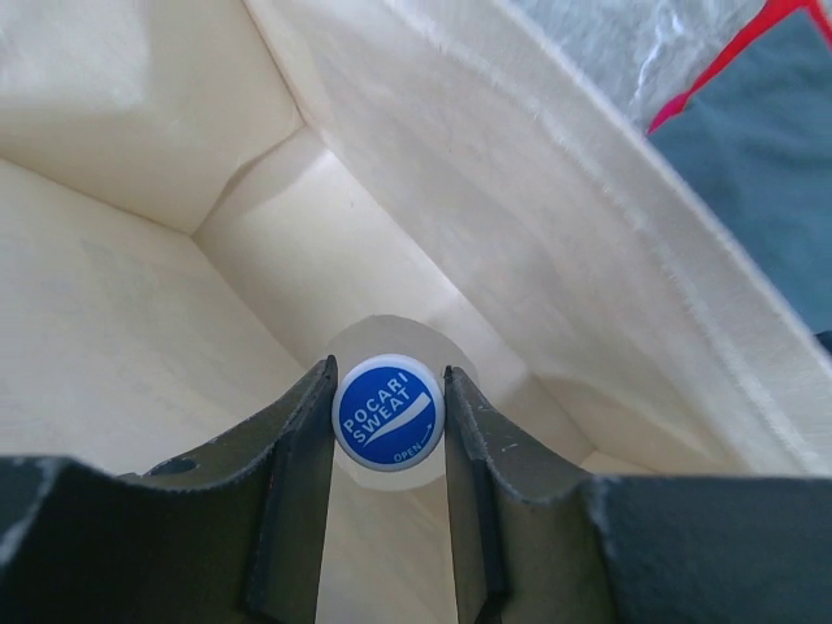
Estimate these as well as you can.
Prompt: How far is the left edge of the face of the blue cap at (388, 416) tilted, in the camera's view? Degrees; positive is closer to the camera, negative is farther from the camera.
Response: -3

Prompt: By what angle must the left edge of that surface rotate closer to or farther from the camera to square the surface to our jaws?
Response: 0 deg

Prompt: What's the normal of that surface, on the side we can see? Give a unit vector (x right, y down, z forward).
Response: [0.00, -0.05, -1.00]

